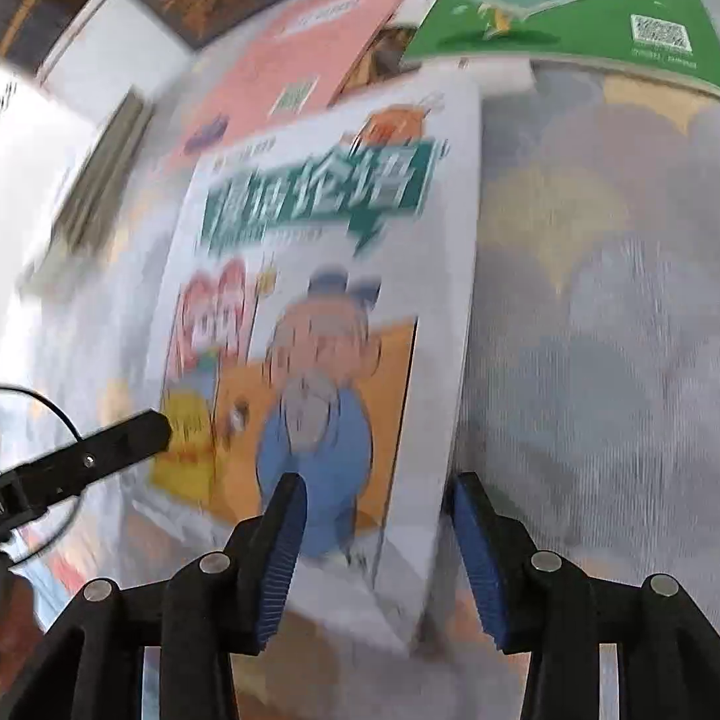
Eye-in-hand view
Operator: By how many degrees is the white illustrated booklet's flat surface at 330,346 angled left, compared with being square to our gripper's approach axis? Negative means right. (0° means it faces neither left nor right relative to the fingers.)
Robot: 29
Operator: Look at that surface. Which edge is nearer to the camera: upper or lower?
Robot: Lower.
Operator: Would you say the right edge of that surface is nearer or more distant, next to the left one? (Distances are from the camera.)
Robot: Nearer.
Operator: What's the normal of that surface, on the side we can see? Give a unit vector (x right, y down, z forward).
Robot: (-0.47, -0.20, -0.86)
